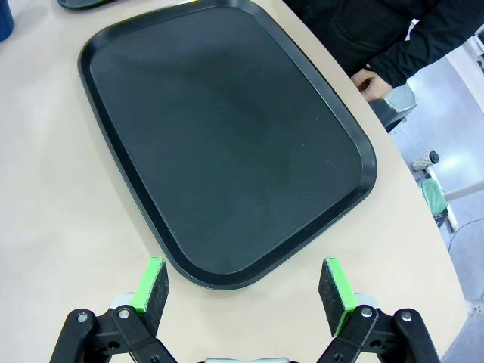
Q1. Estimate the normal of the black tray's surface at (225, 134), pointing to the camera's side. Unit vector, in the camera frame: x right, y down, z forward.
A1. (0.22, -0.29, -0.93)

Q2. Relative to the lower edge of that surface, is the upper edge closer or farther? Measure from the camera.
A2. farther

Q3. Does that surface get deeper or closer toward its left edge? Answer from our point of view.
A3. closer

